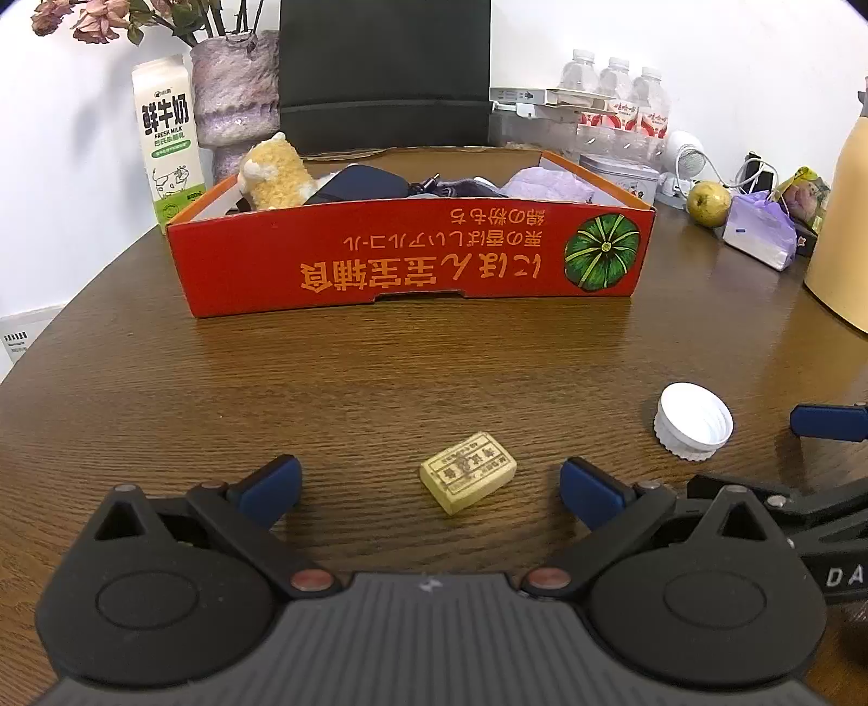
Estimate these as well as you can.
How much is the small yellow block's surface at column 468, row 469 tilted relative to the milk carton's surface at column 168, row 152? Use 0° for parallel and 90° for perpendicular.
86°

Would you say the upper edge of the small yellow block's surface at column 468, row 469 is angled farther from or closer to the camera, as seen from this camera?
farther from the camera

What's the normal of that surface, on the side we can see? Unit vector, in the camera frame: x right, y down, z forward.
(0.02, -0.76, -0.65)

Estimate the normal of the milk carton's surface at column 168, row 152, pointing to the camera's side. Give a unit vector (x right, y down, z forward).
(0.65, 0.45, -0.61)

